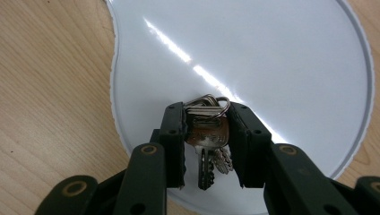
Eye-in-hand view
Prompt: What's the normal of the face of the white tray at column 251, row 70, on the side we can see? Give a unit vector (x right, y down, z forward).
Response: [0.06, 0.02, -1.00]

